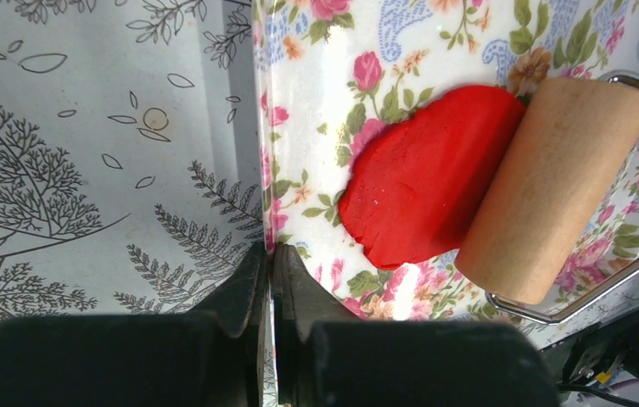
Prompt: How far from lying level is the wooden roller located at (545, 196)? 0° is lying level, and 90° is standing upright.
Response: 2°

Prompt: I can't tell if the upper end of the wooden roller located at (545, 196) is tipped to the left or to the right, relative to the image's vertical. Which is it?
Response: right

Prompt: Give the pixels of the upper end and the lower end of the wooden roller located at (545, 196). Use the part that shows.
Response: (601, 81) and (497, 296)

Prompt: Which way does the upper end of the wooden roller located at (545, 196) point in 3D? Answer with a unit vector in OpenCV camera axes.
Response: [0.25, -0.92, -0.29]

